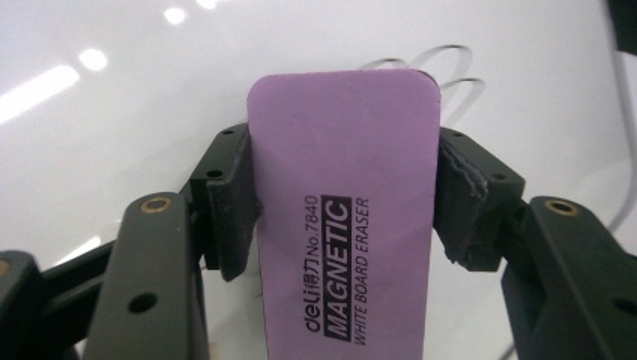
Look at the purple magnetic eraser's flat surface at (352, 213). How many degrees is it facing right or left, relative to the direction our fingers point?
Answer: 11° left
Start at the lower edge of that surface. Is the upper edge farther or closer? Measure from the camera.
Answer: closer
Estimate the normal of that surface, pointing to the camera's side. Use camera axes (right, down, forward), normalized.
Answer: [-0.19, 0.22, -0.96]
